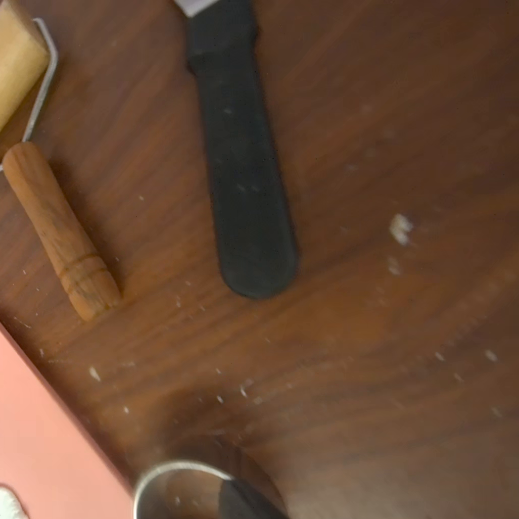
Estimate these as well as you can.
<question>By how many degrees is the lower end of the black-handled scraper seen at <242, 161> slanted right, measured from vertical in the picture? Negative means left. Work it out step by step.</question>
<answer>Ends: lower <266, 298>; upper <214, 1>
Result: 10</answer>
